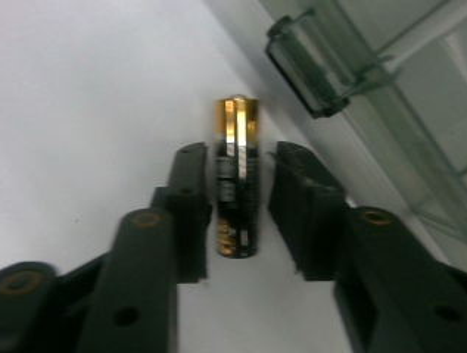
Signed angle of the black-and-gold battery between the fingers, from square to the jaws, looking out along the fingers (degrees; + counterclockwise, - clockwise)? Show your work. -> Ends: upper (234, 96); lower (240, 256)
Axis, lower to upper (right, down, forward): [-0.04, -0.99, -0.15]
Fingers: [-0.05, -0.31, 0.95]
Result: 3
